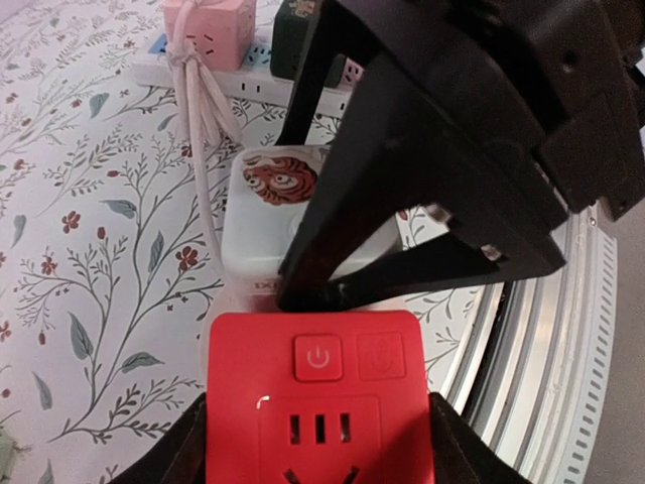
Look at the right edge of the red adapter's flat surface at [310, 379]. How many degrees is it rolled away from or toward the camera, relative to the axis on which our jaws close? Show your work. Normal (right, down, forward): (0.08, -0.44, -0.89)
Line between the fingertips: (1.00, 0.00, 0.01)
Result: away by 4°
